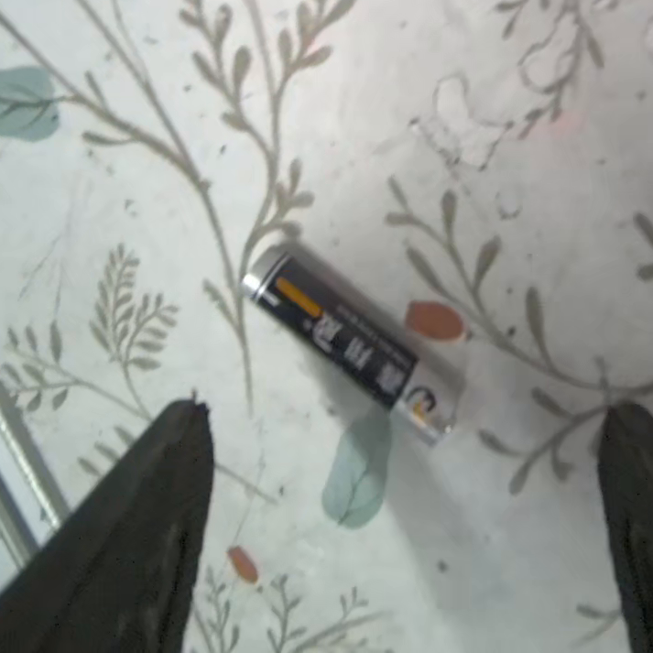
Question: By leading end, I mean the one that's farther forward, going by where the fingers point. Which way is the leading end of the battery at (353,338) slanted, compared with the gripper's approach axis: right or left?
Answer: Left

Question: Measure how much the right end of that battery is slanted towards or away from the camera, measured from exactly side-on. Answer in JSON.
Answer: {"direction": "away", "degrees": 6}

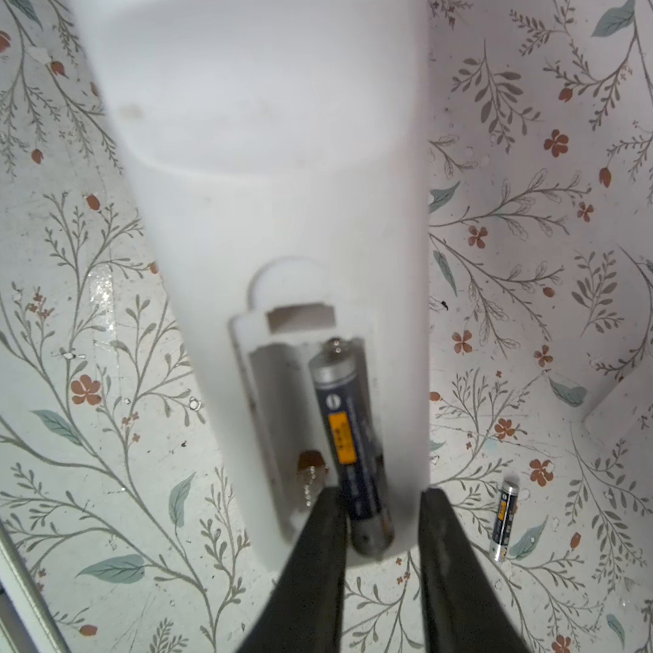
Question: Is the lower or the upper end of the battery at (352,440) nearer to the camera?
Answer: The upper end

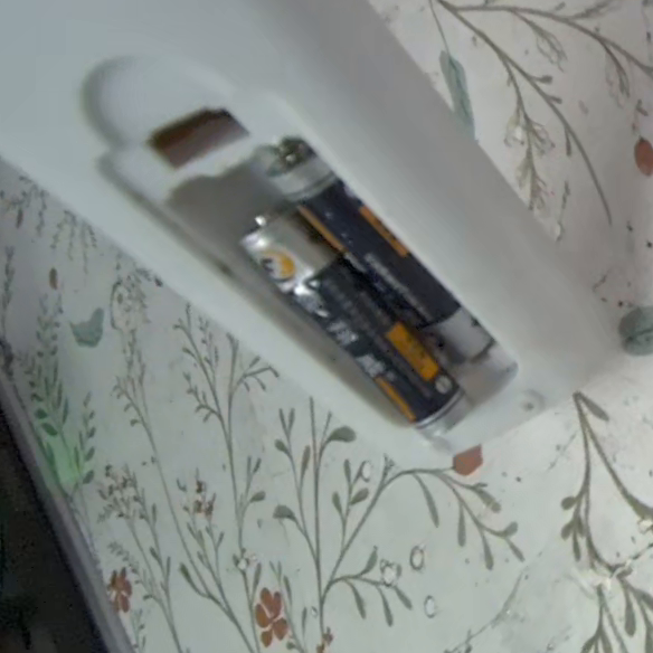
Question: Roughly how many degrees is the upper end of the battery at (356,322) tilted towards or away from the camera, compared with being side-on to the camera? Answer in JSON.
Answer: {"direction": "towards", "degrees": 23}

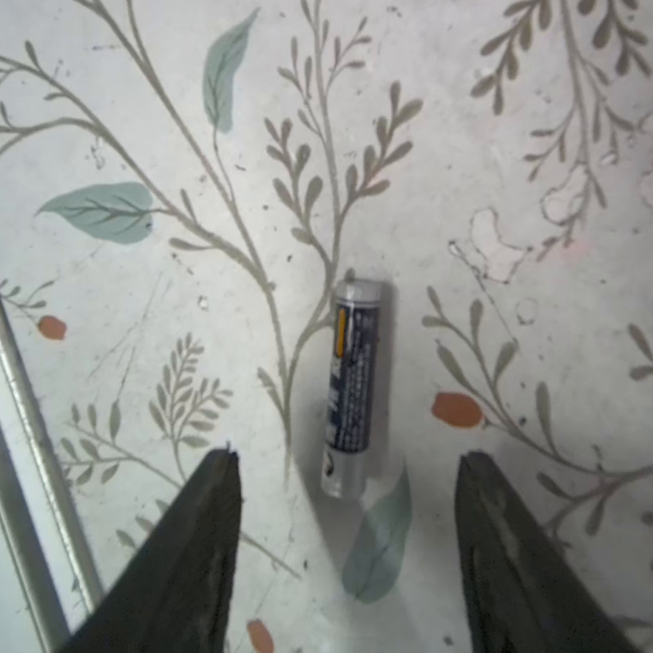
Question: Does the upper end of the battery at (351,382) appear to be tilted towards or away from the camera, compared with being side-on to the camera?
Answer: Towards

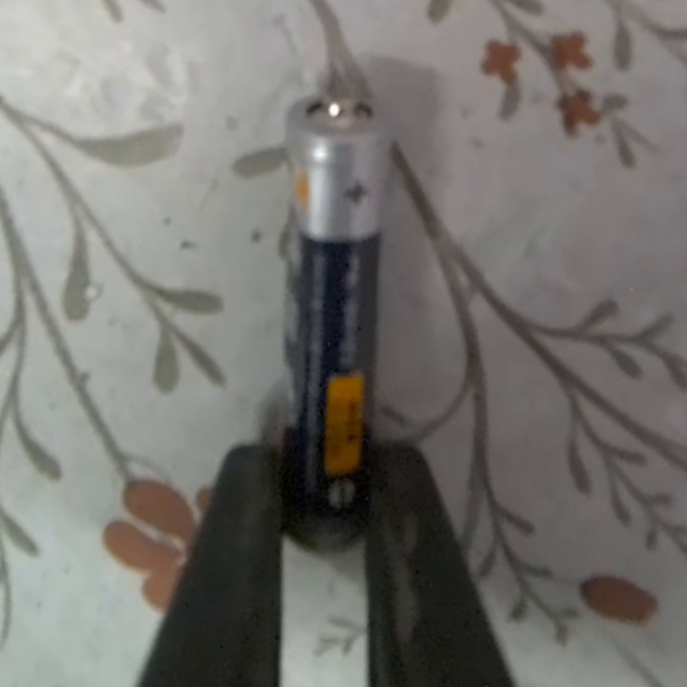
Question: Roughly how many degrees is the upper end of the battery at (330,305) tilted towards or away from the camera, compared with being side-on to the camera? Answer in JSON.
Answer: {"direction": "towards", "degrees": 32}

